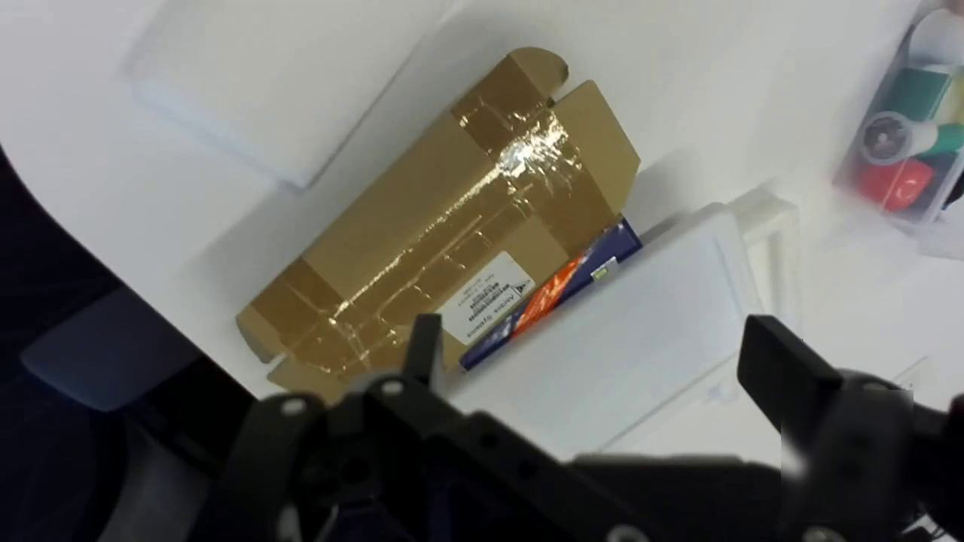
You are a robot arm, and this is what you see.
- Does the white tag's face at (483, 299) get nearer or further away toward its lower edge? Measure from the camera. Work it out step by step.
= Normal (right, down, forward): x=0.40, y=0.52, z=-0.76
Result: Further away.
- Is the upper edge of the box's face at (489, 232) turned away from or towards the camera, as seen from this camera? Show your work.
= Normal (right, down, forward): x=0.40, y=0.50, z=-0.77
Result: Towards.
